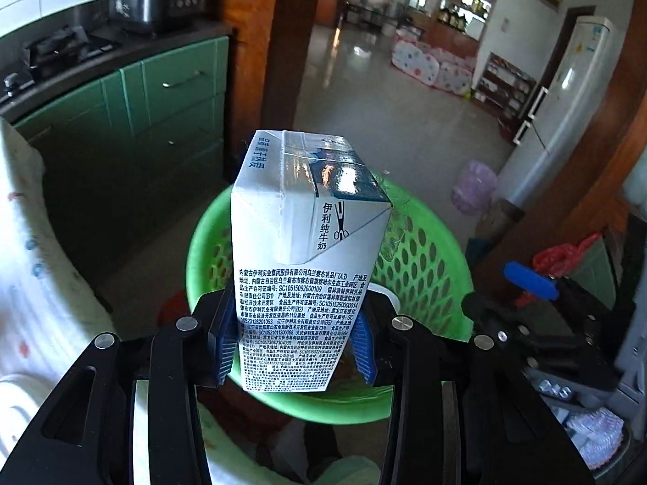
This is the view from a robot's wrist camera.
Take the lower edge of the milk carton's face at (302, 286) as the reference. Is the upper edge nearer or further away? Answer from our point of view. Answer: nearer
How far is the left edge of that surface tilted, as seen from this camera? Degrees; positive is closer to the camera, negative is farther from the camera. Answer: 5
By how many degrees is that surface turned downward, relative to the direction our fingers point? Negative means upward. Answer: 11
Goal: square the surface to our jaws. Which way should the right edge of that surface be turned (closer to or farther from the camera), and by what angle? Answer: turn it 2° closer to the camera
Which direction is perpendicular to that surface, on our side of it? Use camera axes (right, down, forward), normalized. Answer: (0.13, 0.57, -0.81)
